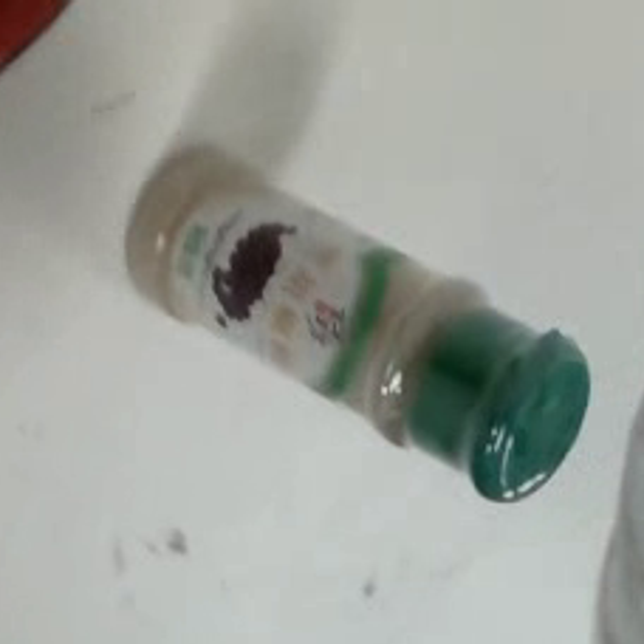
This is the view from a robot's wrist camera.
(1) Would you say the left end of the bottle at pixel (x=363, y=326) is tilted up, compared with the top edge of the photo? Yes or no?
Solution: Yes.
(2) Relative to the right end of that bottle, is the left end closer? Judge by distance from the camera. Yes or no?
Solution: No.
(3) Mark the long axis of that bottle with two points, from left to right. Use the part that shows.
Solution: (x=142, y=194) and (x=569, y=448)
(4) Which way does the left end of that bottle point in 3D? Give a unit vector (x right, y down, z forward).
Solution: x=-0.72, y=-0.42, z=0.56
